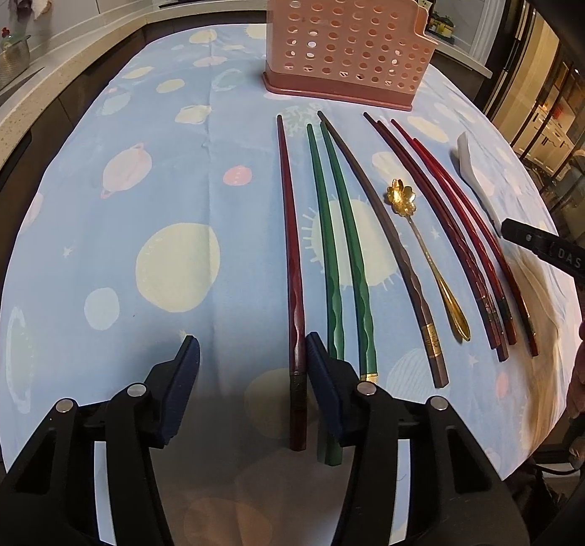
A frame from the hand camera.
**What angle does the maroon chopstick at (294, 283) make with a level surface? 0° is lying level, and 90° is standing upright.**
0°

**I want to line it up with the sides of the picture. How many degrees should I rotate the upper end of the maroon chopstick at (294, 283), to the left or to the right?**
turn it to the right by 3°

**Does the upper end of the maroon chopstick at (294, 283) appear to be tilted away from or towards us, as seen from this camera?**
away from us

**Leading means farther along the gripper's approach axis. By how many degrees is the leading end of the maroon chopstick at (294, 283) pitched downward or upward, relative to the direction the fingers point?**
upward by 51°

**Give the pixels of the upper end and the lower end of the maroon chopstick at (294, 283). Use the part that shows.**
(278, 115) and (297, 450)

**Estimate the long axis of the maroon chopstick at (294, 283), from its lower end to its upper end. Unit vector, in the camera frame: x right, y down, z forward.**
(-0.05, -0.92, 0.39)

